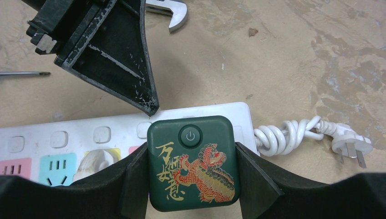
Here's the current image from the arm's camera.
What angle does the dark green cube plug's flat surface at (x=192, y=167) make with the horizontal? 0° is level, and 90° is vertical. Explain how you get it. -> Normal (right, down, forward): (0.00, -0.18, -0.98)
Up: (-0.04, -0.39, -0.92)
Result: 13°
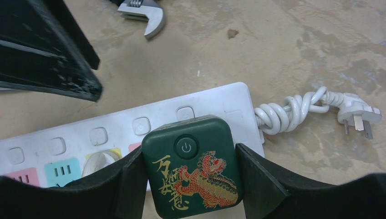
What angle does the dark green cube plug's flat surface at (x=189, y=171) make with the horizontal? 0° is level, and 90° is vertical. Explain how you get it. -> Normal (right, down, forward): (-0.01, -0.06, -1.00)
Up: (-0.14, -0.35, -0.93)
Result: 19°
